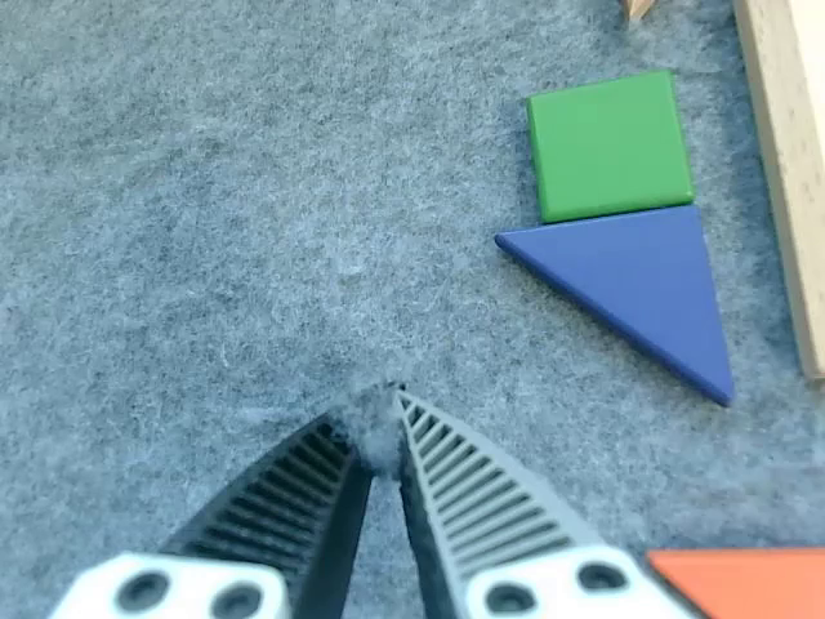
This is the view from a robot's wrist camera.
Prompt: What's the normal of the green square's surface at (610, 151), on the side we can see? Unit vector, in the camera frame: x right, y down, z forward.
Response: (-0.26, -0.19, -0.95)

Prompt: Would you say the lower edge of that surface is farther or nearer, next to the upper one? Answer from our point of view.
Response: Nearer

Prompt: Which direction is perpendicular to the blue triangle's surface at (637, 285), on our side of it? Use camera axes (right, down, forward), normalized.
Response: (-0.26, -0.19, -0.95)

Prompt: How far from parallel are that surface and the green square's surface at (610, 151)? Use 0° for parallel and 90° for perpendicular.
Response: 0 deg

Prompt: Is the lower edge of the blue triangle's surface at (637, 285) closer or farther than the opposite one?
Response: Closer

